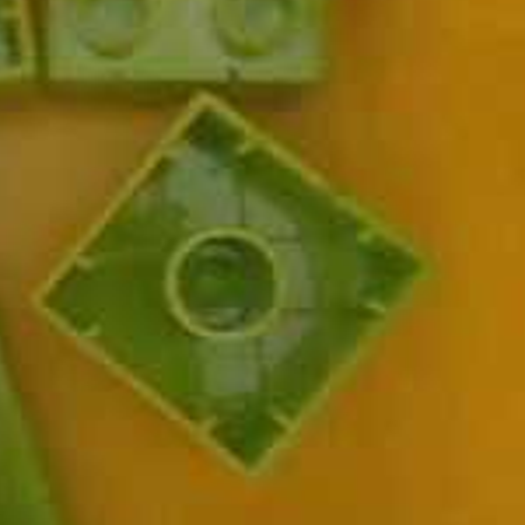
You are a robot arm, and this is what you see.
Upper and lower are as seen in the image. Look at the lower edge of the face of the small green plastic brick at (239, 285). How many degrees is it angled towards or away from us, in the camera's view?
towards by 1 degree
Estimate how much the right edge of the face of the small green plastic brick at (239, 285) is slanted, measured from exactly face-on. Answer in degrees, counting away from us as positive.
5
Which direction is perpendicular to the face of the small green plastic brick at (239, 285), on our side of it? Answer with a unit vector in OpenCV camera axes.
[0.10, -0.03, -0.99]
